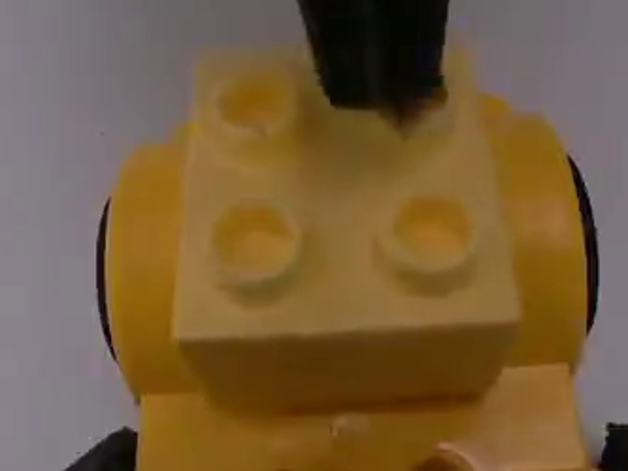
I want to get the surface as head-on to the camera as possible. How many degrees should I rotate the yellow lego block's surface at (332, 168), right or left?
Turn it 4 degrees right.
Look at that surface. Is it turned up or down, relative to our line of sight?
Up.
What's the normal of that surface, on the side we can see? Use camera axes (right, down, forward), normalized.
(-0.09, -0.34, -0.93)
